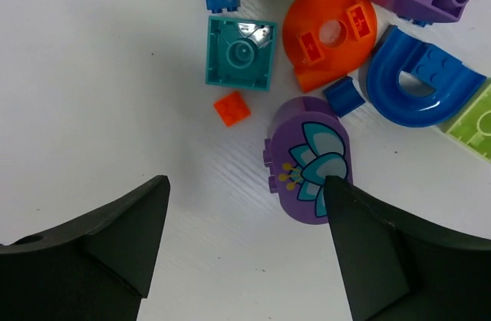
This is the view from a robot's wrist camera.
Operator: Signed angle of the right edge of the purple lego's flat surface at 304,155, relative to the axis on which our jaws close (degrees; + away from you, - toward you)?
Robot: -8
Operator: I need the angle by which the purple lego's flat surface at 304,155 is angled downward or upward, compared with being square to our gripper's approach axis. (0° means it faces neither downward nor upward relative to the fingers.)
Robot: 30° up
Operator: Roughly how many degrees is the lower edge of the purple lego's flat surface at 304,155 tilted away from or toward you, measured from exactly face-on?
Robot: 21° away
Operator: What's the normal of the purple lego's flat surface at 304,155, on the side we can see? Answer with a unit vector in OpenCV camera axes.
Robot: x=-0.15, y=0.38, z=-0.91
